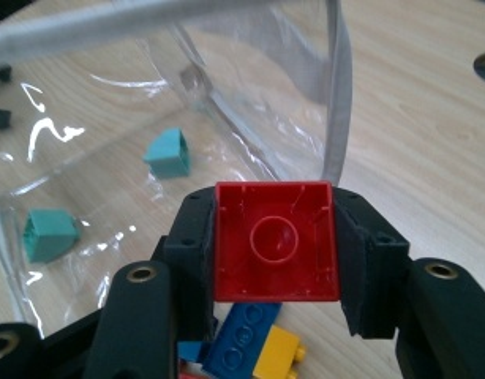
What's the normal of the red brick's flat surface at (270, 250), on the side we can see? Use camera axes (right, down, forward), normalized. [-0.03, -0.26, -0.97]
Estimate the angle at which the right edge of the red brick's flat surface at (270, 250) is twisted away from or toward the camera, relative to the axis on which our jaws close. 2 deg toward
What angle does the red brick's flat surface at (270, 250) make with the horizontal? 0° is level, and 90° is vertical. 15 deg
